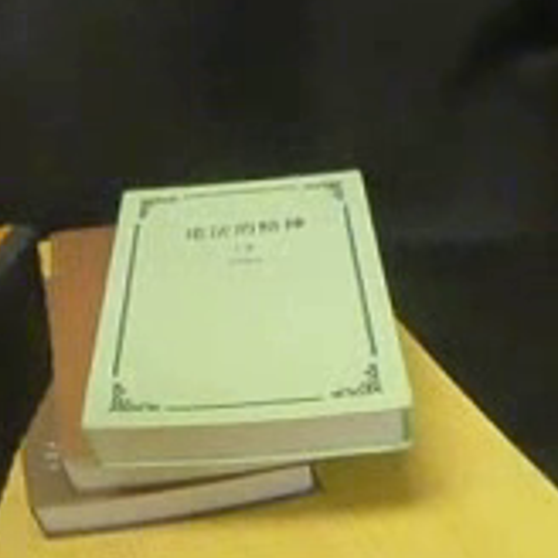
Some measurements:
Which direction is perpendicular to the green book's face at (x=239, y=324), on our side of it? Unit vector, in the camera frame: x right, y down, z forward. x=-0.22, y=-0.68, z=-0.70
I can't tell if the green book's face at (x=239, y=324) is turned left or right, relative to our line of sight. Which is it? left
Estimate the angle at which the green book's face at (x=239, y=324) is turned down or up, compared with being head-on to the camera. 42° up
